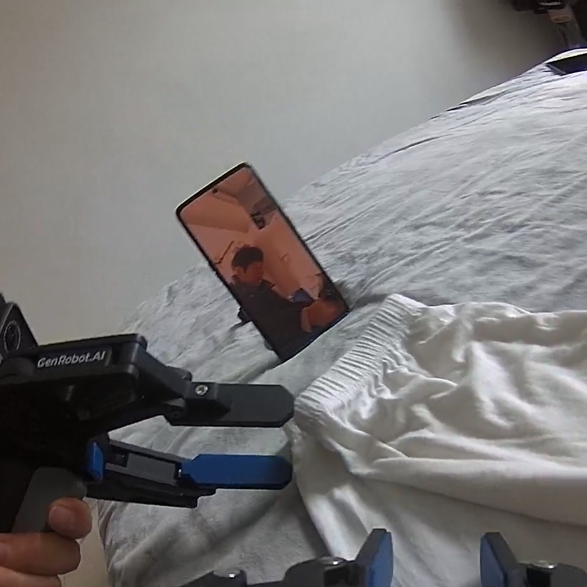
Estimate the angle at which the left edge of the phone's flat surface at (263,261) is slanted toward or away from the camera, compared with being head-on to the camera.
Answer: 6° toward the camera.
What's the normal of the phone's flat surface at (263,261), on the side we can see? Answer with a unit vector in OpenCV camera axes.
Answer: (0.16, -0.07, -0.98)
